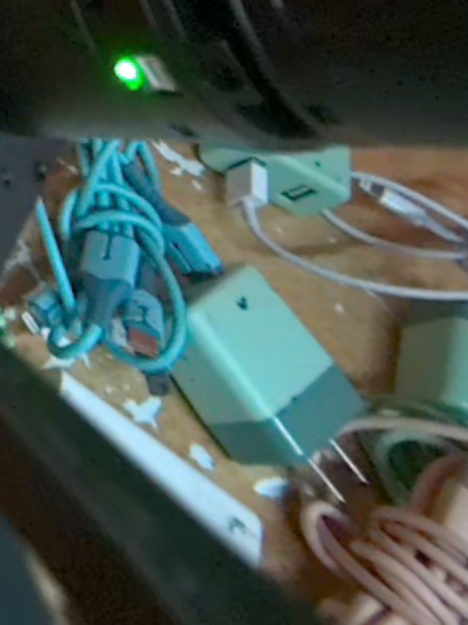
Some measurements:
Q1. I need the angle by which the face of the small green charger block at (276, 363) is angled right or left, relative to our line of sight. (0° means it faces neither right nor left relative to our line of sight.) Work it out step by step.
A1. Normal (right, down, forward): [0.69, -0.23, -0.68]
Result: 46 deg right

